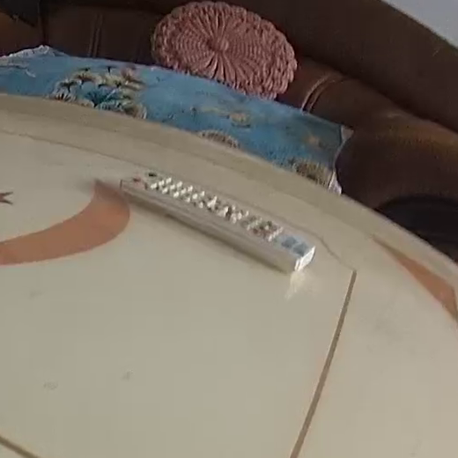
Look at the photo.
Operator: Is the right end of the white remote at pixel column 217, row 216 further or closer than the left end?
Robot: closer
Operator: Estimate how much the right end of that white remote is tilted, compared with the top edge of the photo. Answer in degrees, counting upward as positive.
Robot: -25
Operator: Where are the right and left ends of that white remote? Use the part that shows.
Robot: column 309, row 264 and column 122, row 177
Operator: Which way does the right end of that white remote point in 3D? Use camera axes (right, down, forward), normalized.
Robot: x=0.88, y=0.40, z=-0.27
